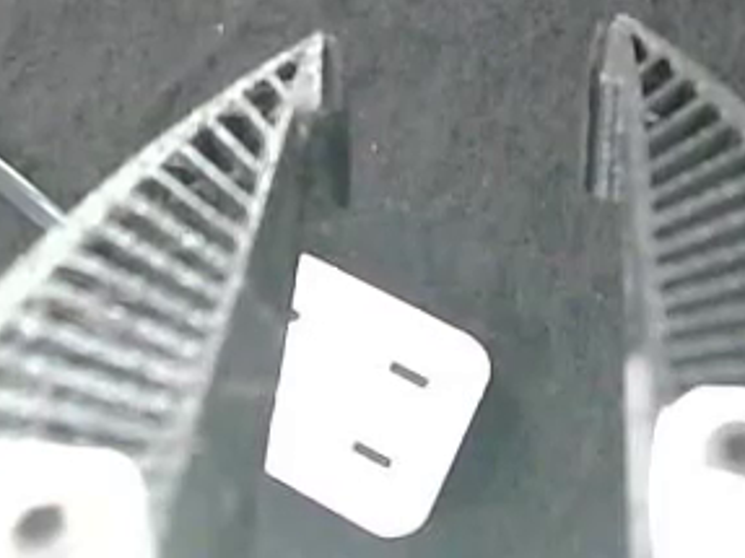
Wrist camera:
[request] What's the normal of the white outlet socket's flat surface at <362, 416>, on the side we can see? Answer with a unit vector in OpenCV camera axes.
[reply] [-0.08, -0.12, -0.99]
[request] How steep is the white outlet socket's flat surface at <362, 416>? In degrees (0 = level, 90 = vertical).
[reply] 6 degrees
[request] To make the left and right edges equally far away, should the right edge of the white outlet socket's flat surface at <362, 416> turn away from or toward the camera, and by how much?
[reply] turn it 5 degrees away from the camera
